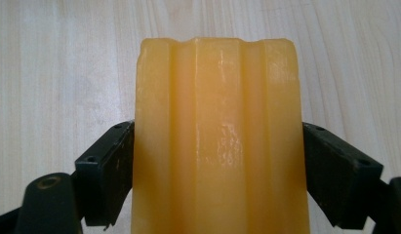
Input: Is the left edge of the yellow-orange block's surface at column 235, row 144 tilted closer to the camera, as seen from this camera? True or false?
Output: True.
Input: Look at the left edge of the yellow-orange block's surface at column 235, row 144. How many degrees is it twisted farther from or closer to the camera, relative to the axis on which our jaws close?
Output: 4 degrees closer to the camera.
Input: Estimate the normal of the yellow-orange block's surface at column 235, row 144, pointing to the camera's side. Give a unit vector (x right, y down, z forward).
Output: (0.10, -0.13, -0.99)
